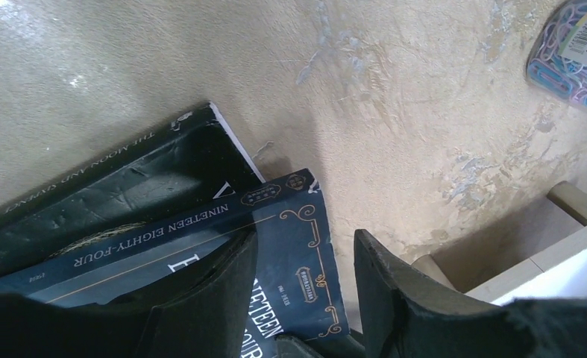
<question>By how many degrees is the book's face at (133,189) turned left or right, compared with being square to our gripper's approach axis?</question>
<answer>right by 21°</answer>
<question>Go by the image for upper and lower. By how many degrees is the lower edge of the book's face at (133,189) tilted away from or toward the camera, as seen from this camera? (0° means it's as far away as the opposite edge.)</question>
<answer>away by 37°</answer>
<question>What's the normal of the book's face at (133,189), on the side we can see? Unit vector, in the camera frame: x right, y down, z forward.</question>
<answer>x=0.29, y=0.57, z=-0.77</answer>
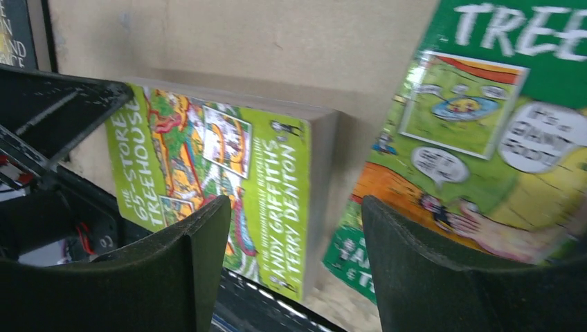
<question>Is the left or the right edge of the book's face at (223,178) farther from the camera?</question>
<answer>left</answer>
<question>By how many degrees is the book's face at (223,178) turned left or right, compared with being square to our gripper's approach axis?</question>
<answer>left by 33°</answer>
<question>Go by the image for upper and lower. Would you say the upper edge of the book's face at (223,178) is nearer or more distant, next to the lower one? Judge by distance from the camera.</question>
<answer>nearer</answer>
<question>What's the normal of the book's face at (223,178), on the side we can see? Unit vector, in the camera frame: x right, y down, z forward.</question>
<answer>x=-0.50, y=0.30, z=-0.81</answer>
